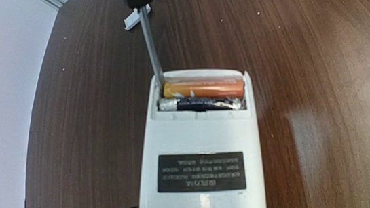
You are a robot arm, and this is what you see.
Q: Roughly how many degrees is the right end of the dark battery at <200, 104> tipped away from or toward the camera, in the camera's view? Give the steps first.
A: Ends: right <242, 103>; left <158, 106>
Axis, left to right (right, down, forward): [0.99, -0.03, -0.10]
Result: 2° toward the camera
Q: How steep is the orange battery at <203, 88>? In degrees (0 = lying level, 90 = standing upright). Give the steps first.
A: Ends: left <163, 89>; right <243, 86>
Axis, right to left (right, down, forward): [-1.00, 0.04, 0.08]
Up: [-0.54, -0.30, -0.78]
Result: 28°
